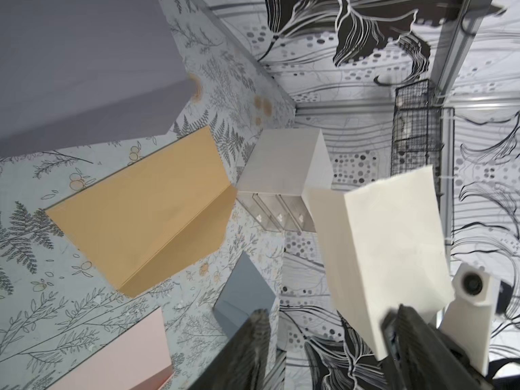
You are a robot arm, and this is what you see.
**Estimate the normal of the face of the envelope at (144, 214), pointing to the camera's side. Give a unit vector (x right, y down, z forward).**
(0.84, 0.06, -0.54)

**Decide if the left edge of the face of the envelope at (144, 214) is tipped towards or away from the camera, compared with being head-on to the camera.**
Towards.

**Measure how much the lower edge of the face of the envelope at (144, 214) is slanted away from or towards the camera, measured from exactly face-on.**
Away by 7 degrees.

